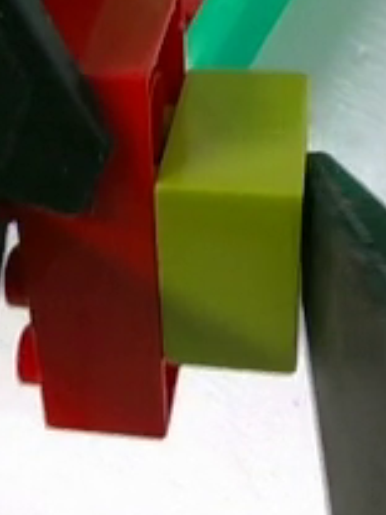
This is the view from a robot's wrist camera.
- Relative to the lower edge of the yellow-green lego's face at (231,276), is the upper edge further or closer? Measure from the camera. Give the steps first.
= Normal (right, down, forward): x=-0.11, y=0.64, z=-0.76
Result: Closer
